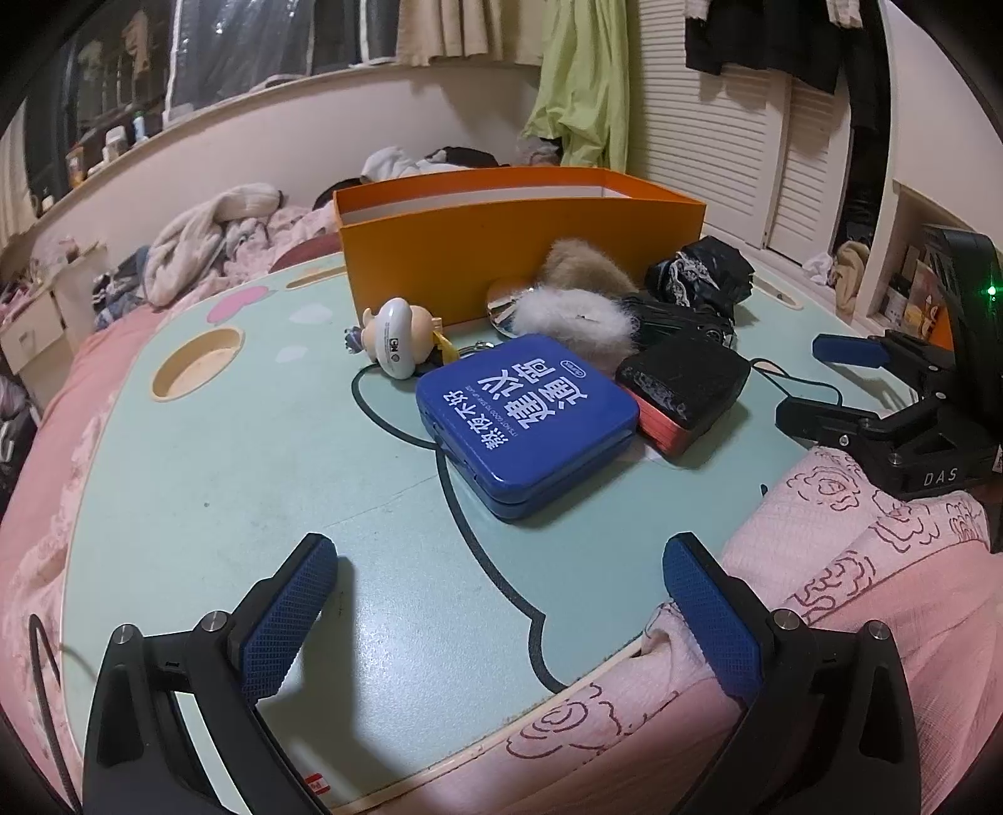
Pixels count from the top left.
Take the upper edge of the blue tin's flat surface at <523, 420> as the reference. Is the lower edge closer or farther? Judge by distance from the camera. closer
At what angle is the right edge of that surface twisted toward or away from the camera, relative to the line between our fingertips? toward the camera by 1°
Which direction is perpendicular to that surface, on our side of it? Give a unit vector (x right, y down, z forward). [0.00, -0.69, -0.72]
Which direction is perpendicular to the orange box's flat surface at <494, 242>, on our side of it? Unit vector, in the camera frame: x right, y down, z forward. [0.39, 0.62, -0.68]
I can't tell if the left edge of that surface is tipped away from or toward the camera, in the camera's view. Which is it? toward the camera
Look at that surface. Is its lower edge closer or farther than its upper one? farther
